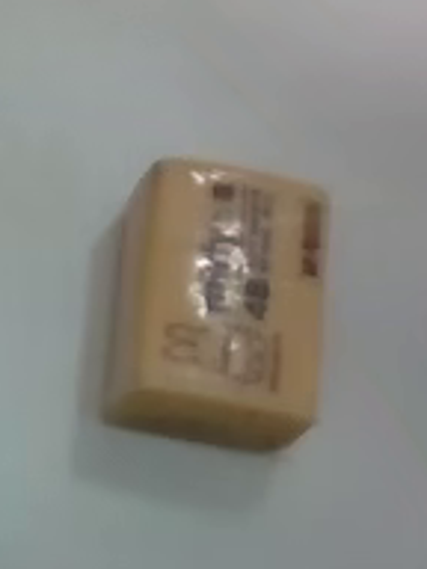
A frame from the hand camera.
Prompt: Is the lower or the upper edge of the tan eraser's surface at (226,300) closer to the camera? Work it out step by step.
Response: Normal (right, down, forward): x=0.31, y=-0.40, z=-0.86
Result: lower

